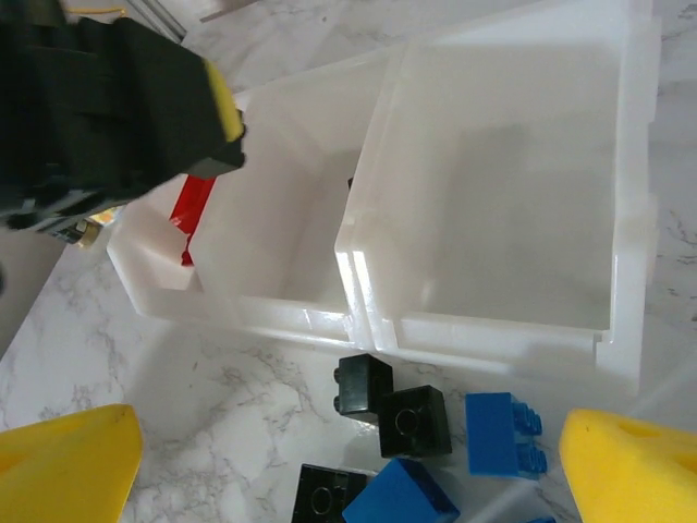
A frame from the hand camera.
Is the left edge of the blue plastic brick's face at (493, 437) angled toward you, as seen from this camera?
No
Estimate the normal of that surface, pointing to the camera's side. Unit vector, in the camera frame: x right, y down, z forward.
[-0.49, -0.42, -0.76]
